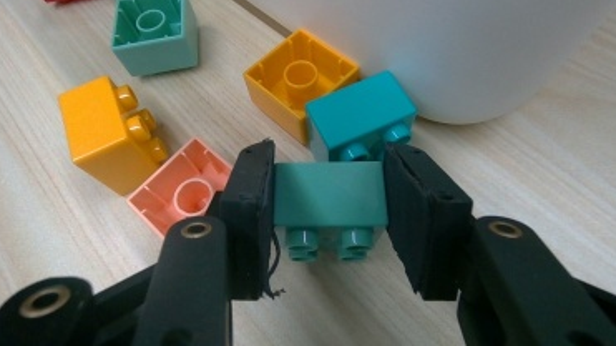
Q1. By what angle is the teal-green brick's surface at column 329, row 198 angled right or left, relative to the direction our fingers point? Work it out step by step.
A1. Normal (right, down, forward): (0.03, -0.31, -0.95)
Fingers: (-0.03, -0.38, 0.93)
Result: 0 degrees

